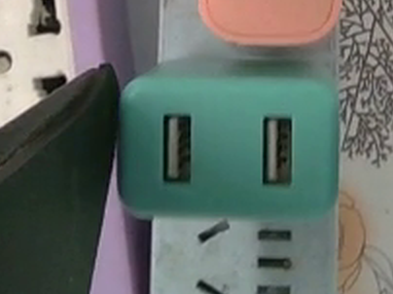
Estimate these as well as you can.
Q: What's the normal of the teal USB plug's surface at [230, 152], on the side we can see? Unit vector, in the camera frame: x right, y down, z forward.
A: [-0.12, 0.11, -0.99]
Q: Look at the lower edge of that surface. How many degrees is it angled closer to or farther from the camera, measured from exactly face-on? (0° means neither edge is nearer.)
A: farther from the camera by 7°
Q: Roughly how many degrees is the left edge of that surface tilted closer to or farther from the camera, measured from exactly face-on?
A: farther from the camera by 5°
